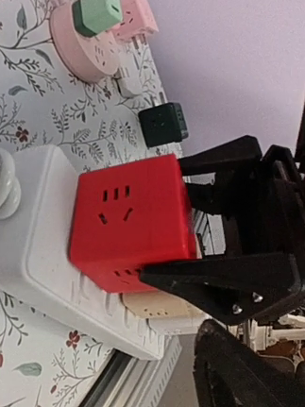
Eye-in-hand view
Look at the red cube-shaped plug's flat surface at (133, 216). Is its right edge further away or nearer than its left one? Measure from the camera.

nearer

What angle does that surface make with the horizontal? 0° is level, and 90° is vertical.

78 degrees

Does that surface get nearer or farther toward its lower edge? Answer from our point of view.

nearer

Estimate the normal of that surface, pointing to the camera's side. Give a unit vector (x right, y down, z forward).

(-0.19, -0.47, -0.86)

